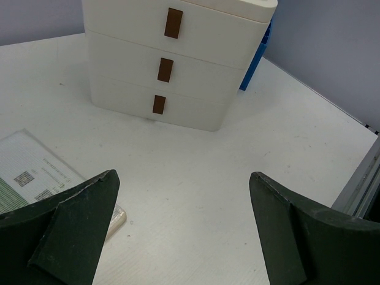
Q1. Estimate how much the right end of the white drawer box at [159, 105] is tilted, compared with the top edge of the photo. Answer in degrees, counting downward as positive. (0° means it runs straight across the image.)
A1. 14

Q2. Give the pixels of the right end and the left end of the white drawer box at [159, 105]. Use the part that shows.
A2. [224, 122] and [88, 88]

